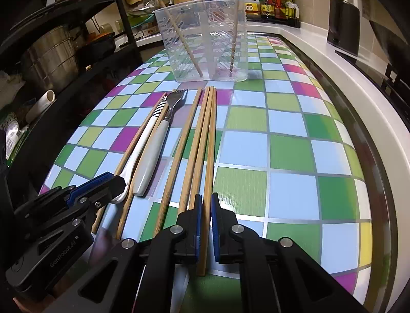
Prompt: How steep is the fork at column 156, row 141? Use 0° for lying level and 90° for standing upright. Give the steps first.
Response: Ends: upper column 180, row 88; lower column 136, row 195
Axis, lower to upper (right, down, forward): x=0.13, y=-0.81, z=0.57
Up: x=-0.15, y=-0.59, z=-0.79
Result: 0°.

